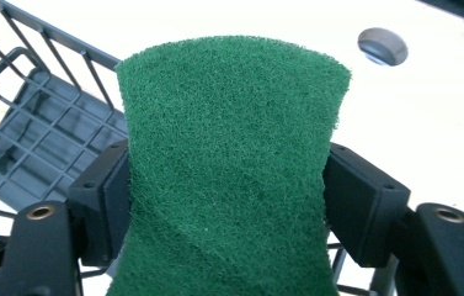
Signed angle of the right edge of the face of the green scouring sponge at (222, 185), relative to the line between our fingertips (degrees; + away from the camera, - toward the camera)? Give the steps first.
Normal (right, down, forward): [0.08, -0.07, -0.99]
Line between the fingertips: [0.99, 0.01, 0.12]
Result: -2
